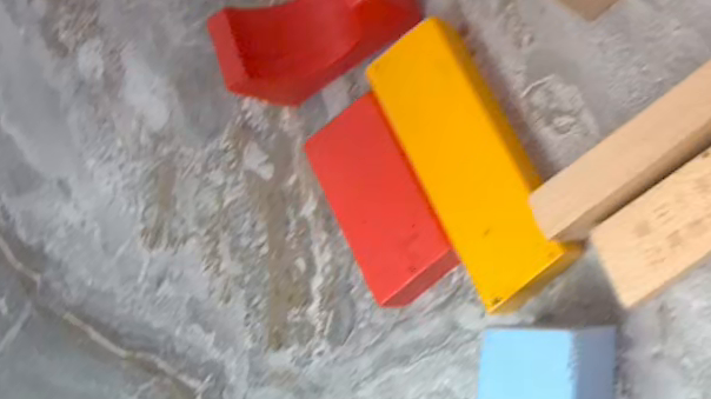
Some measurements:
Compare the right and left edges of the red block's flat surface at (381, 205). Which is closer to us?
the right edge
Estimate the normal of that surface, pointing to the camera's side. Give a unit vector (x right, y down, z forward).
x=-0.62, y=-0.09, z=-0.78
